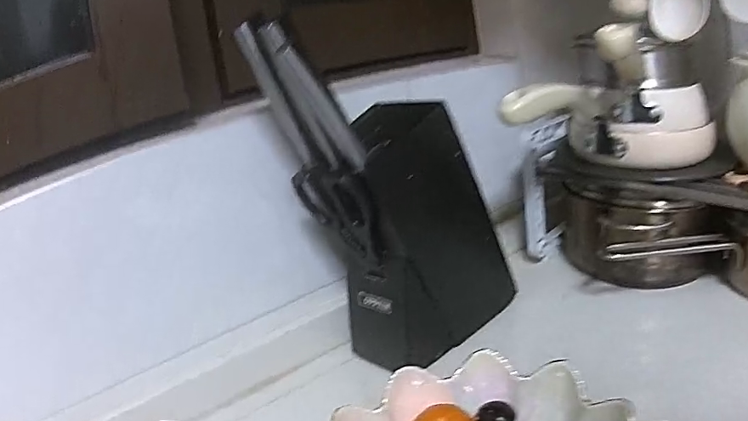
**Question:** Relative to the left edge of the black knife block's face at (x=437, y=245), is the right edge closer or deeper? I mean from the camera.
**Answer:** deeper

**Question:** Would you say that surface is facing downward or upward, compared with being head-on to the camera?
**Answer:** down

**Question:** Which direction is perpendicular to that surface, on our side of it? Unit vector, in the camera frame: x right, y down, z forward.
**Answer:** (0.64, 0.15, -0.75)

